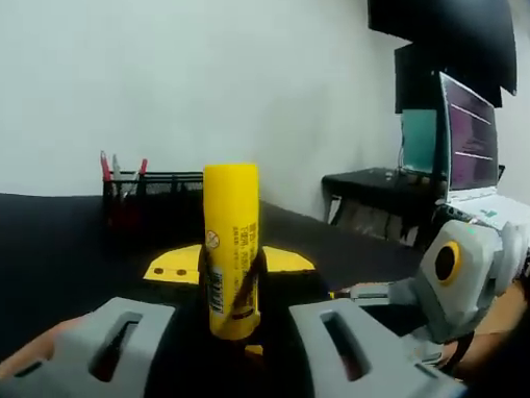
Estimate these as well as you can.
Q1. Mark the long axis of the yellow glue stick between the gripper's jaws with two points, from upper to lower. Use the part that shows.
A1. [232, 164] and [228, 340]

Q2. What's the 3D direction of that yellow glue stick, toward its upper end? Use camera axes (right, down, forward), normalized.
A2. (0.02, -0.99, -0.12)

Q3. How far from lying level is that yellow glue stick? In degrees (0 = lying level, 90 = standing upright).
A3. 79 deg.

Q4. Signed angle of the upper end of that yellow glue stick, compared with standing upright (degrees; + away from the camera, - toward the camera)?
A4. 10

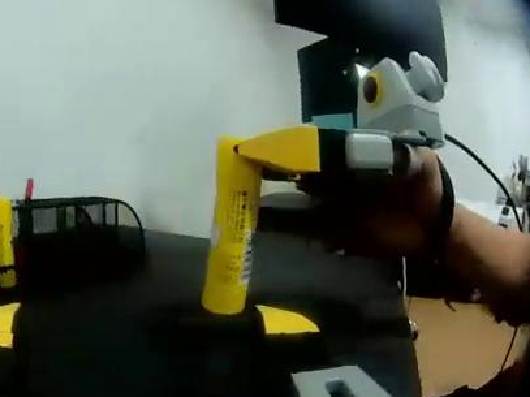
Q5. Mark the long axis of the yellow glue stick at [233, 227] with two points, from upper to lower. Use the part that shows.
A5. [237, 138] and [222, 314]

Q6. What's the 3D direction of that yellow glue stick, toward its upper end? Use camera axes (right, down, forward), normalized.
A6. (0.06, -1.00, -0.06)

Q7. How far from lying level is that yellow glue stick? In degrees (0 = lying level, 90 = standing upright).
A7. 88 deg.

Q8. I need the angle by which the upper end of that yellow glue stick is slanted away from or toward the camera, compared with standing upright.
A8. 1 deg away.

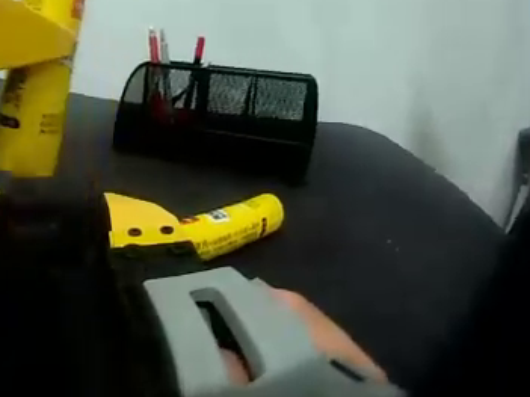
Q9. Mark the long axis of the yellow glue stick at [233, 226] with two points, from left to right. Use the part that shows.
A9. [182, 241] and [283, 208]

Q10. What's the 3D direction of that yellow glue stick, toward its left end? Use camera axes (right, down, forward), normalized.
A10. (-0.60, 0.15, -0.78)

